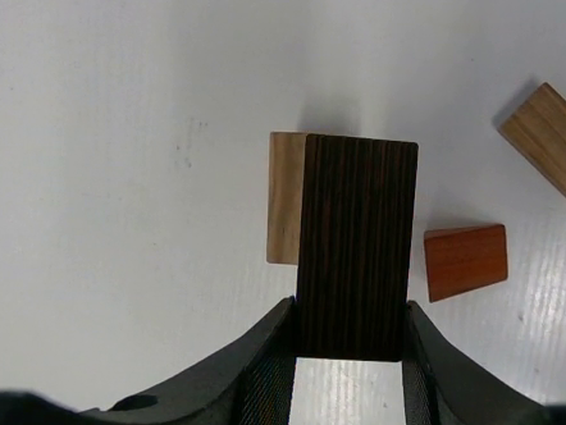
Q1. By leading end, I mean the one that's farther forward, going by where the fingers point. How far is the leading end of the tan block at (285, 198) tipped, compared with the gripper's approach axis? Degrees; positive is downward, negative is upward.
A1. -47

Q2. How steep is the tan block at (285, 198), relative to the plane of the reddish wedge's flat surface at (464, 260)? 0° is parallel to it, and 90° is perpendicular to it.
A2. 9 deg

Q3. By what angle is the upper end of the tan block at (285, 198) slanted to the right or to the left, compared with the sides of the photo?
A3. 4 deg to the right

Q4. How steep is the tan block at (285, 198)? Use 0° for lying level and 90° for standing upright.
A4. 0 deg

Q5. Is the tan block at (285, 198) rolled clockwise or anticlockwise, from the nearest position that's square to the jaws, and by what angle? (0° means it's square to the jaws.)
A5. 6 deg clockwise

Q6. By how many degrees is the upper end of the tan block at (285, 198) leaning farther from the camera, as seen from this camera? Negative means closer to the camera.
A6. -2

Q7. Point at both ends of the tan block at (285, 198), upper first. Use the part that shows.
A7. (290, 131) and (281, 263)

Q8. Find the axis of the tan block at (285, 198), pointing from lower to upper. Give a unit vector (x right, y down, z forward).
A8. (0.07, -1.00, -0.06)

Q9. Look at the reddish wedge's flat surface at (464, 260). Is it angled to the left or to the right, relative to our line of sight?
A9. to the right

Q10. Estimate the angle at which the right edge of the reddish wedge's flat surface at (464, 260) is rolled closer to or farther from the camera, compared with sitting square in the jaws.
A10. 38 deg farther from the camera

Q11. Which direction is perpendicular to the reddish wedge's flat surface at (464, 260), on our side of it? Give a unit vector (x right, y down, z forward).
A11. (0.47, -0.06, -0.88)

